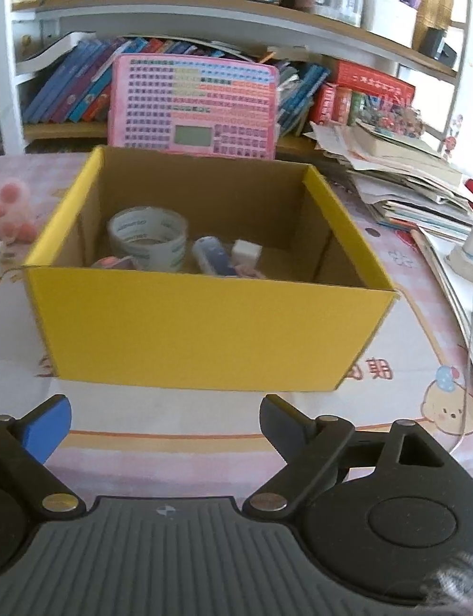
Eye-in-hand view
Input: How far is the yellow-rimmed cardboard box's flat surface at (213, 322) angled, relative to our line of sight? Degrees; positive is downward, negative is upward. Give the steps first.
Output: Normal (right, down, forward): (0.10, 0.71, -0.70)
Result: 47
